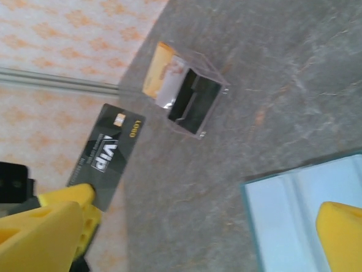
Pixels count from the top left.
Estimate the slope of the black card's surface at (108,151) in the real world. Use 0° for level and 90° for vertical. 39 deg
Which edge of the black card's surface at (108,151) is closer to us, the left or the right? the right edge
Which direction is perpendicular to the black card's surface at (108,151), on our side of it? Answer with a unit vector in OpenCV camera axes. [-0.35, -0.19, -0.92]
